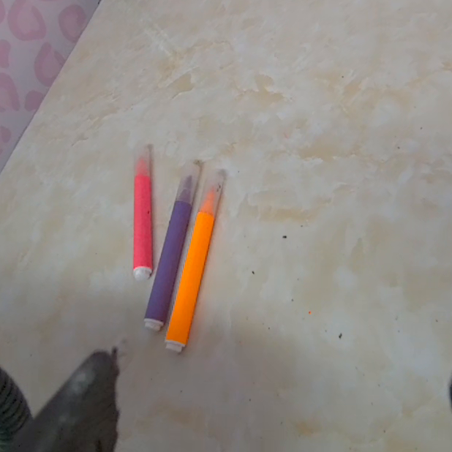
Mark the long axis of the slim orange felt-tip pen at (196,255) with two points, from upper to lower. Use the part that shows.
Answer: (217,168) and (173,351)
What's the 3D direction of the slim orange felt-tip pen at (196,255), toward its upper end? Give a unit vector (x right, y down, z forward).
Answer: x=0.20, y=-0.91, z=0.37
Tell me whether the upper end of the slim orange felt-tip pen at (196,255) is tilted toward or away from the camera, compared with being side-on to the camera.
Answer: away from the camera
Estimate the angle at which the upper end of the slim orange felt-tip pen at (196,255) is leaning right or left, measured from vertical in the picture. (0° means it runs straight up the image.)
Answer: 14° right
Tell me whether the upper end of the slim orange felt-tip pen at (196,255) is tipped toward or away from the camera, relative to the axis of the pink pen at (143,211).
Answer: toward the camera
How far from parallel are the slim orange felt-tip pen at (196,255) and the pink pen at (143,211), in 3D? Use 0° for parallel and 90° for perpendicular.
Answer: 23°
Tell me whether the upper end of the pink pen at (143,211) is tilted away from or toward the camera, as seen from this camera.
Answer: away from the camera
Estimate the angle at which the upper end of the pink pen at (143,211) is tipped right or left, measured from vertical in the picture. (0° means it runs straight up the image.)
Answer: 0°
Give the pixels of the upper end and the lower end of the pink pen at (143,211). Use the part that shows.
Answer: (143,146) and (142,280)
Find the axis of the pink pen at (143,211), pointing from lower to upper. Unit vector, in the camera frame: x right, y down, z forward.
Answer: x=-0.13, y=-0.81, z=0.57
